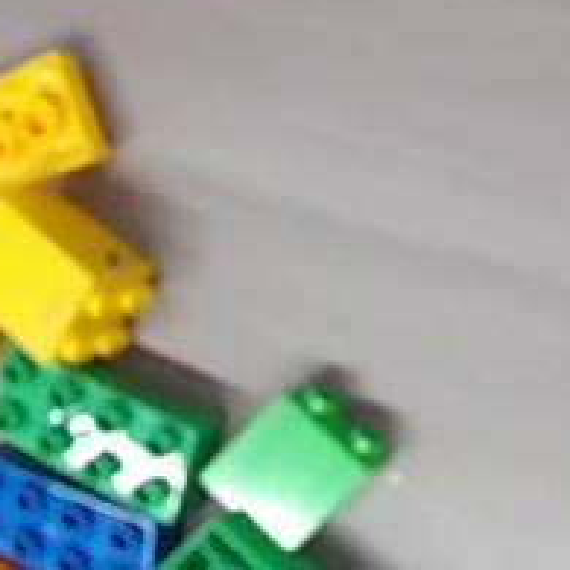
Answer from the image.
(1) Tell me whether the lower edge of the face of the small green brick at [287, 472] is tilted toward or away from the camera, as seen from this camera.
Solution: away from the camera
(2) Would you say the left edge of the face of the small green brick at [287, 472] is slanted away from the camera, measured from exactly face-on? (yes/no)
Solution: yes
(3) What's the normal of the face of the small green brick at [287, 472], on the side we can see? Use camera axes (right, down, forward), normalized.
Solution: [-0.42, 0.14, -0.90]
